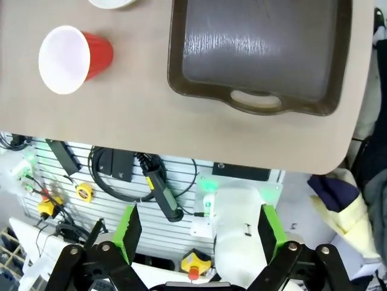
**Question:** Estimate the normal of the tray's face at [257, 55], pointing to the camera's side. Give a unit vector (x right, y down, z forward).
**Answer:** (-0.12, 0.42, -0.90)

